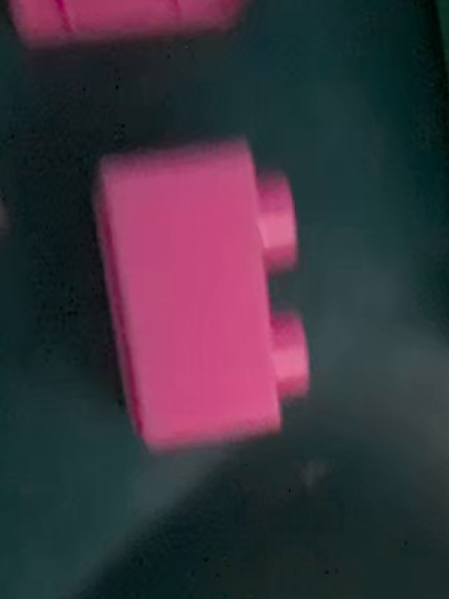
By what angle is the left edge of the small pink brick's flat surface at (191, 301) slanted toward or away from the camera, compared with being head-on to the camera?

5° toward the camera

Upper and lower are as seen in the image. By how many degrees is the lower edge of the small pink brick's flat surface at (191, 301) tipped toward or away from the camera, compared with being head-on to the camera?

2° away from the camera

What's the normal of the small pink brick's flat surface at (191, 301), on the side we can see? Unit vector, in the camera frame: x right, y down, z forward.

(0.12, 0.04, -0.99)

